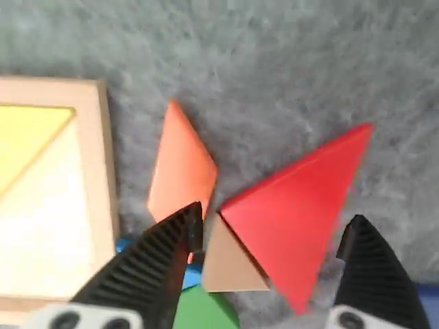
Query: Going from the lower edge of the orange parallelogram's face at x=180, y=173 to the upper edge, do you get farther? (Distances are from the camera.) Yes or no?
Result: no
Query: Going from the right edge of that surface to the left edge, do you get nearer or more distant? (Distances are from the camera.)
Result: more distant
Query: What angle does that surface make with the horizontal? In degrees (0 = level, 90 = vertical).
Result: 4 degrees
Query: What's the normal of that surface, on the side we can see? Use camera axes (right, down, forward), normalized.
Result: (-0.08, 0.35, -0.93)
